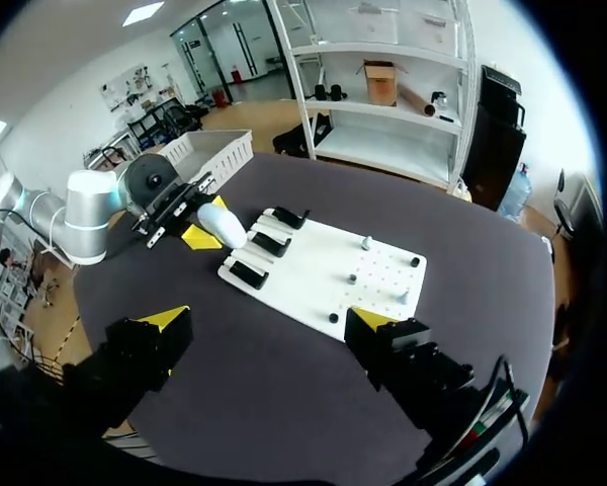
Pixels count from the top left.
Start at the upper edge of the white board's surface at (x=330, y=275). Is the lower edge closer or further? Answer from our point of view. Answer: closer
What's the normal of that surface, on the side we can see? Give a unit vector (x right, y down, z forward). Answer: [-0.14, -0.58, -0.80]
